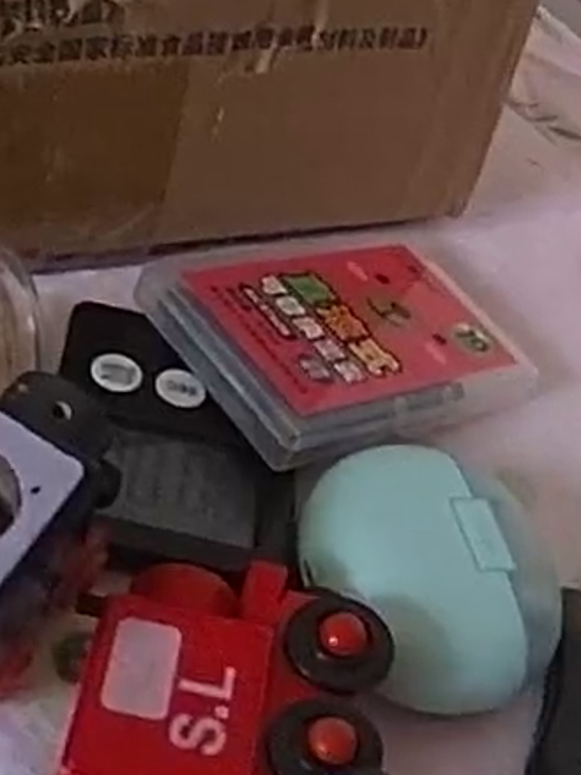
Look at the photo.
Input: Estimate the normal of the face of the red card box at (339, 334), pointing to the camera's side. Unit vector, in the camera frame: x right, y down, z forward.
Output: x=0.41, y=-0.71, z=-0.57
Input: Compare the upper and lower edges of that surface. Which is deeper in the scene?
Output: The upper edge.
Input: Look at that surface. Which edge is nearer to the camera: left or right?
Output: The left edge.
